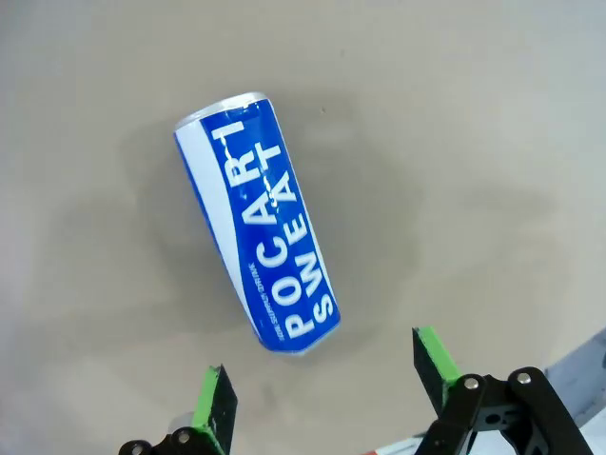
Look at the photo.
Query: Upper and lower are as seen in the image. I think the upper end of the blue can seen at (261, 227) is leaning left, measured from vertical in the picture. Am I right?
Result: yep
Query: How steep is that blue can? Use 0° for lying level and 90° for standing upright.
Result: 3 degrees
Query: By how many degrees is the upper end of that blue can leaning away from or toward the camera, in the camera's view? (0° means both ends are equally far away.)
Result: toward by 15 degrees
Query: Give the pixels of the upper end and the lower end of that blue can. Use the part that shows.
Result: (220, 101) and (306, 351)
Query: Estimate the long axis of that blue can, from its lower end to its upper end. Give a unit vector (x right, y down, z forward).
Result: x=-0.29, y=-0.92, z=-0.26
